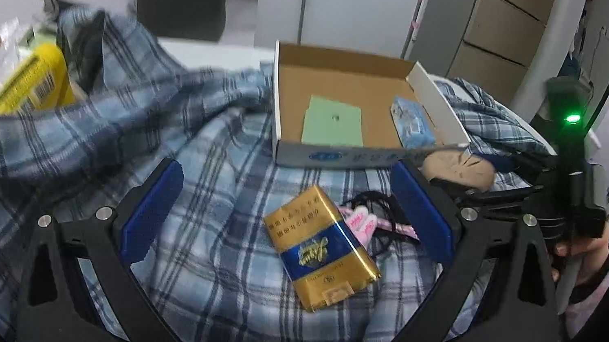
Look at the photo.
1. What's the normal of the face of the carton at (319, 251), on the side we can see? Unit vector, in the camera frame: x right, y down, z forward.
(-0.40, -0.27, -0.87)
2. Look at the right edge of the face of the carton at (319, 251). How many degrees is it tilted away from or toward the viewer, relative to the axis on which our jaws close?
28° toward
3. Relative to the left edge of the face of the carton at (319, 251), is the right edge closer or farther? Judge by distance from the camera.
Closer
